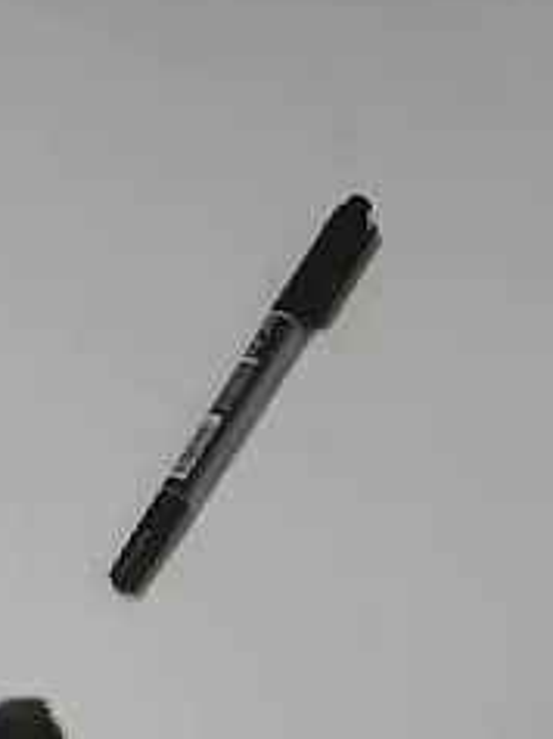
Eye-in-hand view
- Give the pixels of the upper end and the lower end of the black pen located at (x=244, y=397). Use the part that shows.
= (x=371, y=203) and (x=118, y=589)
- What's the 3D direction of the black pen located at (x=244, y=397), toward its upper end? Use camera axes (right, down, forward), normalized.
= [0.48, -0.73, 0.49]
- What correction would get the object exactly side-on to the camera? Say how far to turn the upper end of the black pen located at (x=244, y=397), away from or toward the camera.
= turn it 28 deg toward the camera
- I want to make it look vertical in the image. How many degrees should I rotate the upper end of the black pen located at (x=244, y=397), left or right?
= turn it 33 deg left
